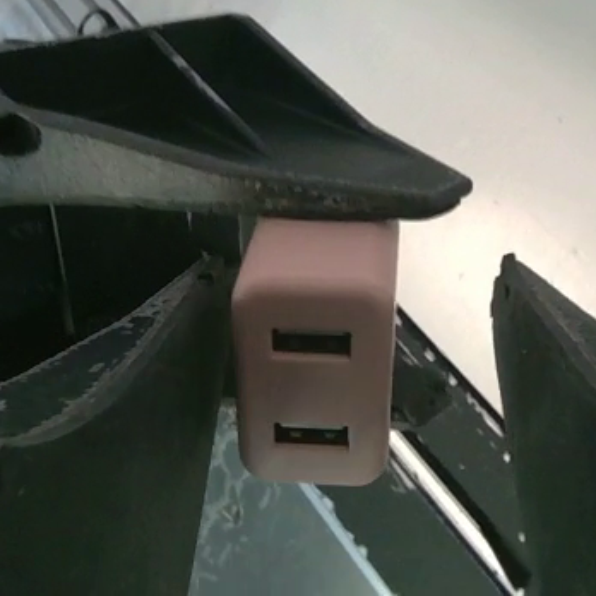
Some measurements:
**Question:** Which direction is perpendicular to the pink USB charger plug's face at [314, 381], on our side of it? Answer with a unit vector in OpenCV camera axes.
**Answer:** x=-0.14, y=0.44, z=-0.89

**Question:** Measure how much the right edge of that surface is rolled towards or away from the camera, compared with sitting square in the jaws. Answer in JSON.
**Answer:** {"direction": "towards", "degrees": 3}

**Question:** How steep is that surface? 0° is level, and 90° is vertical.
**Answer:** 38°.

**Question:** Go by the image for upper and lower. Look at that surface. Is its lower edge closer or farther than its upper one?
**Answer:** Farther.

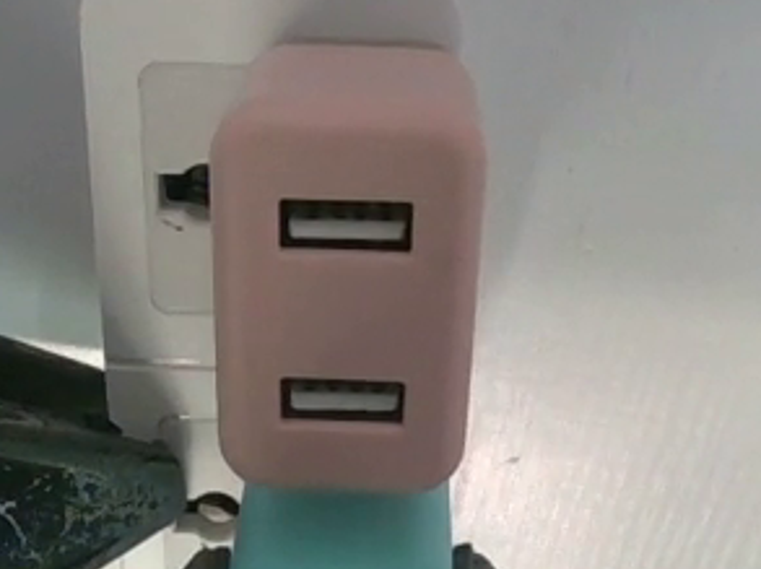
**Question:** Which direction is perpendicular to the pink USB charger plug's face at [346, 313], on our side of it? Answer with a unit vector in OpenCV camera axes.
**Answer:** x=-0.02, y=0.30, z=-0.96

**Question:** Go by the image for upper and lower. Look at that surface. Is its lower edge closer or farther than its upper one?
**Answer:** Farther.

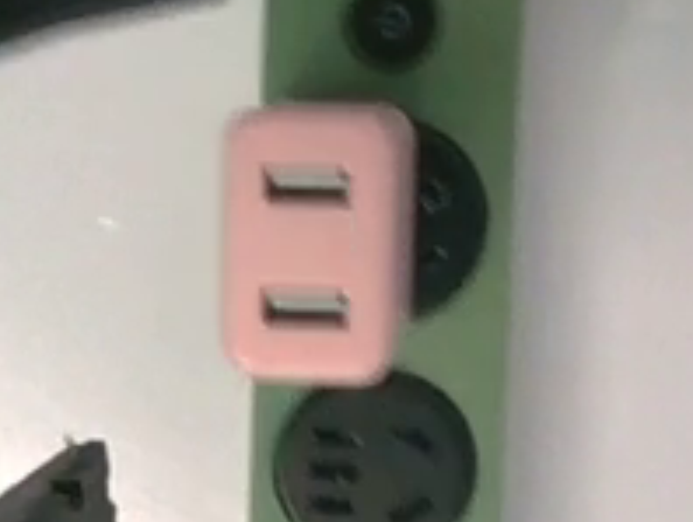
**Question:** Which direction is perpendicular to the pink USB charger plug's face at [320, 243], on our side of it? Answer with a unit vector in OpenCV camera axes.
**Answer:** x=-0.08, y=0.10, z=-0.99

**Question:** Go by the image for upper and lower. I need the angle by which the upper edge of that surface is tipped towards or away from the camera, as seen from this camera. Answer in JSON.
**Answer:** {"direction": "towards", "degrees": 5}

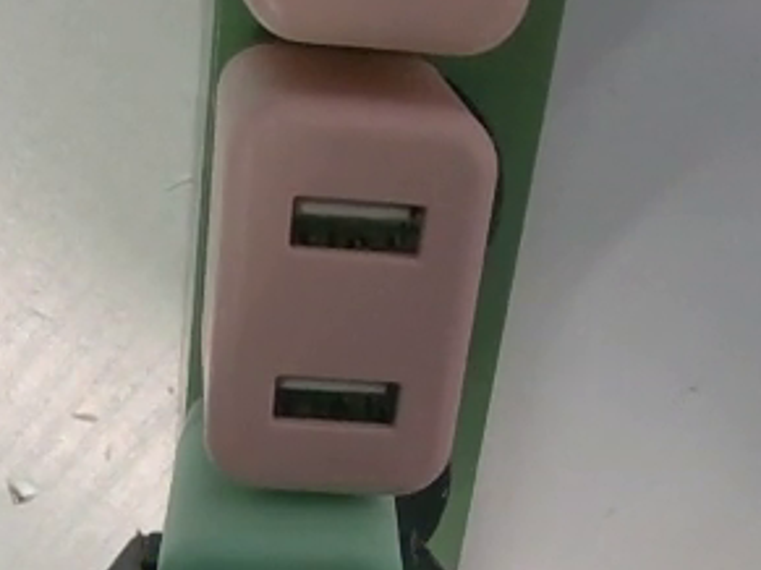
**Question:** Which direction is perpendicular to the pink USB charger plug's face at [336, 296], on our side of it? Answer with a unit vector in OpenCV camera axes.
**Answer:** x=0.16, y=0.27, z=-0.95

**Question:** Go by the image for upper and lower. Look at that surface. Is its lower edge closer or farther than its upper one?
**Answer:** Farther.

